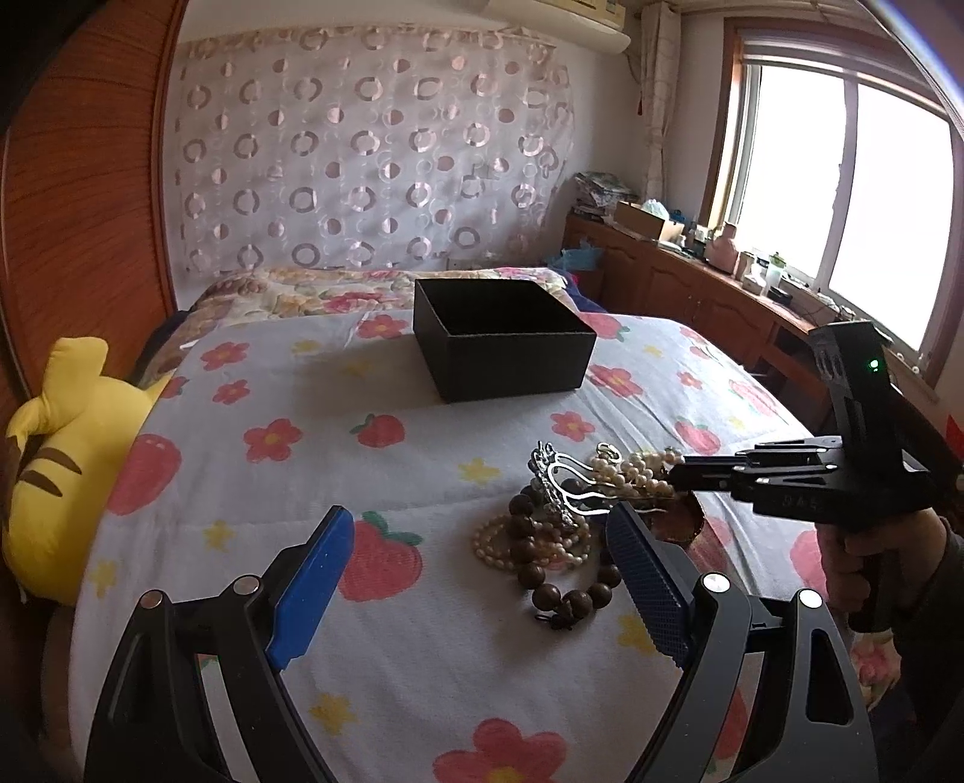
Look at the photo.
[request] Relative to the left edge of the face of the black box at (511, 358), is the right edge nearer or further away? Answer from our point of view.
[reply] further away
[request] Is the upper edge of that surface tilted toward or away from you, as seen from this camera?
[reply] toward
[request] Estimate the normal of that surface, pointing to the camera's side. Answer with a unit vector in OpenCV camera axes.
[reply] (0.33, 0.59, -0.74)
